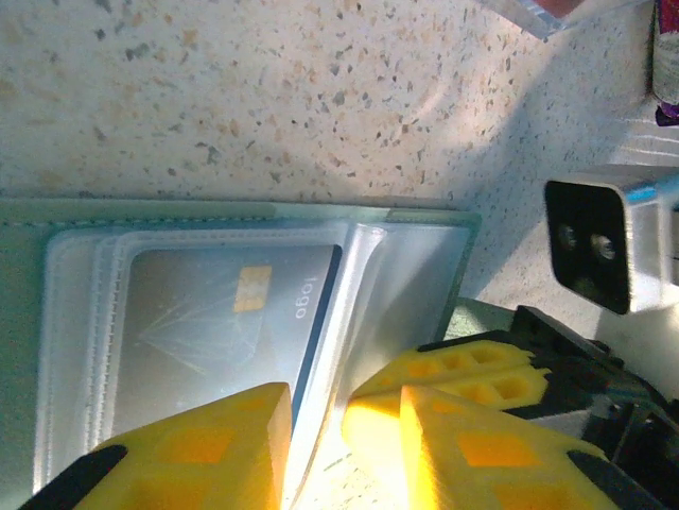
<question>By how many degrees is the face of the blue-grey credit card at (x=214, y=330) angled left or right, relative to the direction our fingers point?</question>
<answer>right by 39 degrees</answer>
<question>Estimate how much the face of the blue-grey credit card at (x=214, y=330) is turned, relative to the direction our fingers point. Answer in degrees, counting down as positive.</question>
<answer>1</answer>
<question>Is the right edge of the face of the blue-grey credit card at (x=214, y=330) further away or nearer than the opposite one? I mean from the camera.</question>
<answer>further away</answer>
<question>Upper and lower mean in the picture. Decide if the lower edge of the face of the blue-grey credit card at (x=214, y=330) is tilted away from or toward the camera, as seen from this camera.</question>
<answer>away from the camera</answer>
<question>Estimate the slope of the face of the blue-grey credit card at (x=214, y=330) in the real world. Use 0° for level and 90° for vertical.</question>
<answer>4 degrees</answer>
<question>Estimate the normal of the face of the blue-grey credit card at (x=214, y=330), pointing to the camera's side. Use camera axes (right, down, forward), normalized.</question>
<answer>(0.62, 0.37, -0.69)</answer>
